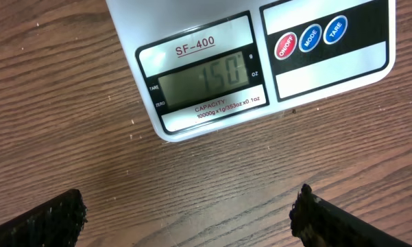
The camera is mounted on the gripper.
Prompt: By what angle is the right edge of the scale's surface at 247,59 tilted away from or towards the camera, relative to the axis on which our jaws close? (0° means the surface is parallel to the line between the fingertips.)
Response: 1° away.

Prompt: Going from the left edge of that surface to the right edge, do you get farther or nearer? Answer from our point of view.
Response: Farther.

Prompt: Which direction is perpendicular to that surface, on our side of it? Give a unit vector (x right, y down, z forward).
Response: x=0.07, y=0.32, z=-0.94

